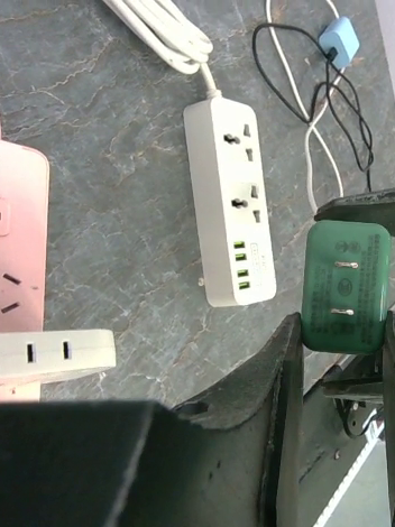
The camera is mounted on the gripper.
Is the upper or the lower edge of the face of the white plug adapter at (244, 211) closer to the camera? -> lower
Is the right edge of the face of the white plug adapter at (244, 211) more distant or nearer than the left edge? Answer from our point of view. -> more distant
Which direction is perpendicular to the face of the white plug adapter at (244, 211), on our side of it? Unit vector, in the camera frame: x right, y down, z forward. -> (0.62, -0.07, -0.78)
